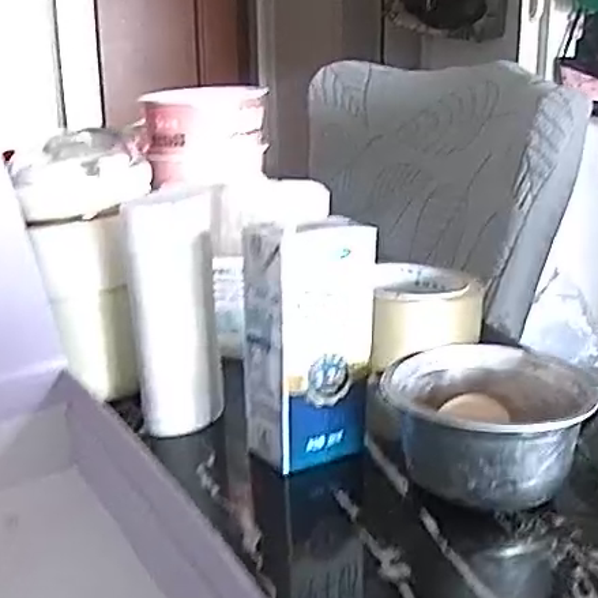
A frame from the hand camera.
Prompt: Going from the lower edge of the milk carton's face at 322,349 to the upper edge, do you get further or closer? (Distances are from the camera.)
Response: closer

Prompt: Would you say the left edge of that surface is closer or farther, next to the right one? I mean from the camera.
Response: closer

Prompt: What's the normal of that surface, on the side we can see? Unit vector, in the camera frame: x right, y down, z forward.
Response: (0.51, 0.24, -0.82)

